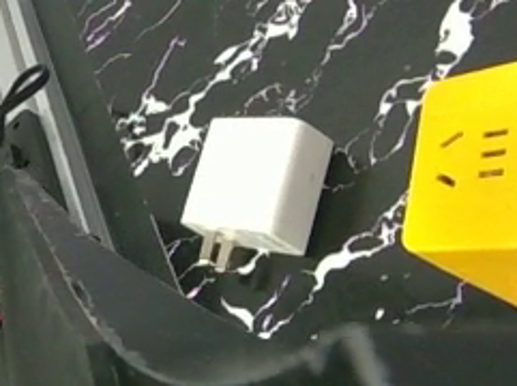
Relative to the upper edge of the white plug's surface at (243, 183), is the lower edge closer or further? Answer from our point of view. Closer.
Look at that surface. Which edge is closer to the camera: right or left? Right.
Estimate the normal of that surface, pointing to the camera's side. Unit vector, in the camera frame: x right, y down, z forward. [-0.57, -0.36, -0.74]
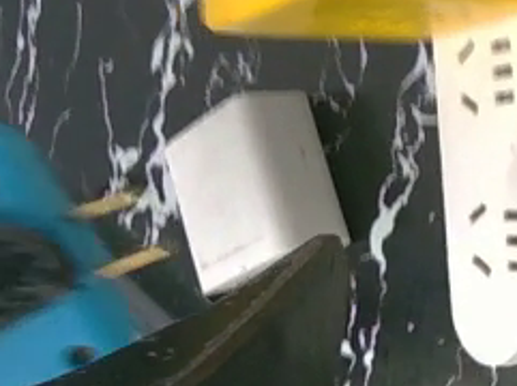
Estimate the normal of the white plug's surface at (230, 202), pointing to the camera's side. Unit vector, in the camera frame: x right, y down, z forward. [-0.80, 0.10, -0.59]
